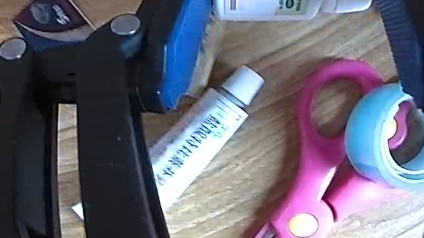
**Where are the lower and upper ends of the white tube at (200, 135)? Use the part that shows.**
(145, 196) and (253, 71)

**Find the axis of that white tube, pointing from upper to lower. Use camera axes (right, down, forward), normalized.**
[-0.62, 0.79, 0.05]

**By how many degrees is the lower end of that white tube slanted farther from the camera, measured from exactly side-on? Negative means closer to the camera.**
6

